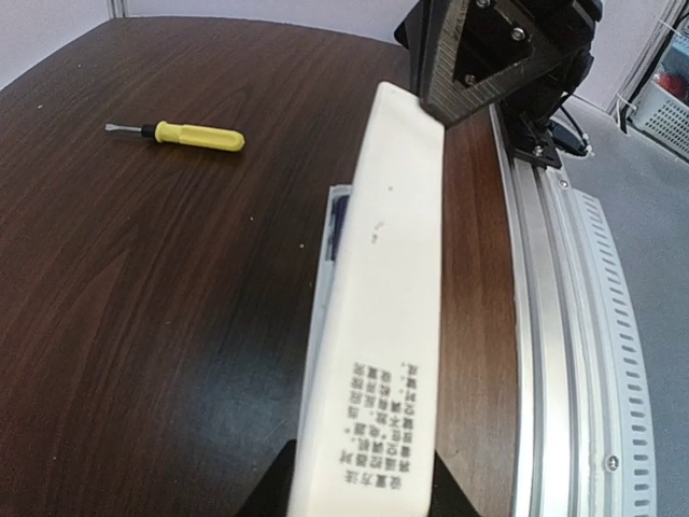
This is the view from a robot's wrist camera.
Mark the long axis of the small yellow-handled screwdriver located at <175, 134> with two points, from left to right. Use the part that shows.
<105, 127> and <244, 142>
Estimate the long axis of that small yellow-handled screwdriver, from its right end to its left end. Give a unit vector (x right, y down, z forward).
(-0.97, -0.22, 0.06)
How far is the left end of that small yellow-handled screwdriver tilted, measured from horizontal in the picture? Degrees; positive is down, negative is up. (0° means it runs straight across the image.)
-6
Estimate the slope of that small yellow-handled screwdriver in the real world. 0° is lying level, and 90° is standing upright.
3 degrees
